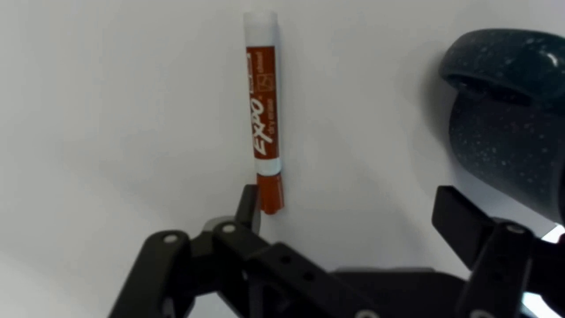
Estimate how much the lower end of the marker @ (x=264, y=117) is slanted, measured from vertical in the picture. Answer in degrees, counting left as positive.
-4

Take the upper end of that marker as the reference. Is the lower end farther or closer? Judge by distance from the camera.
Farther

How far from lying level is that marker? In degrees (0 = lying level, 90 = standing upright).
2°

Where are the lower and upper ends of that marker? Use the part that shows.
(x=271, y=214) and (x=257, y=12)

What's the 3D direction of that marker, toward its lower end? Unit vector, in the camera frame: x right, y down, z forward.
[0.04, 0.93, 0.37]

